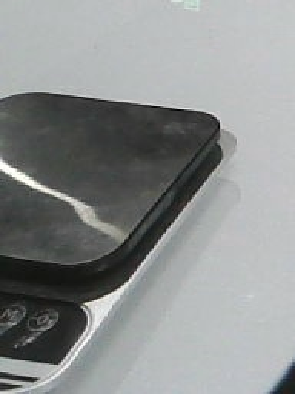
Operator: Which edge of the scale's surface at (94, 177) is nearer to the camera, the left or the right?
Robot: the right edge
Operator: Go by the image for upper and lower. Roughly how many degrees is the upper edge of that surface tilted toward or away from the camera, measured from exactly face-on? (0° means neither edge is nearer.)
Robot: away from the camera by 58 deg
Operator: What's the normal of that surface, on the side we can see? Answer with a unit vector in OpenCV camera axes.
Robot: [-0.10, -0.83, -0.55]
